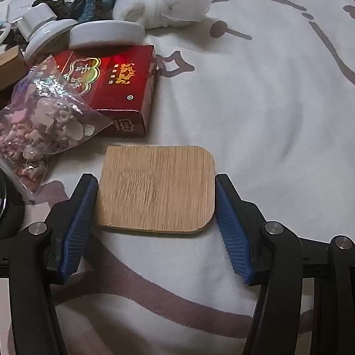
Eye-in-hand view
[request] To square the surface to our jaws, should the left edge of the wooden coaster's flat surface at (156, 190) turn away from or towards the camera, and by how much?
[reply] Turn it 7 degrees towards the camera
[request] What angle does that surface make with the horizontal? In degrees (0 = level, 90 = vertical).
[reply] 3 degrees
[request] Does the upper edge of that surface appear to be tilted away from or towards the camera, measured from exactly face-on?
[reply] Away
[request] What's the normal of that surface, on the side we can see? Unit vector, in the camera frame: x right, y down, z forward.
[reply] (-0.05, -0.34, -0.94)
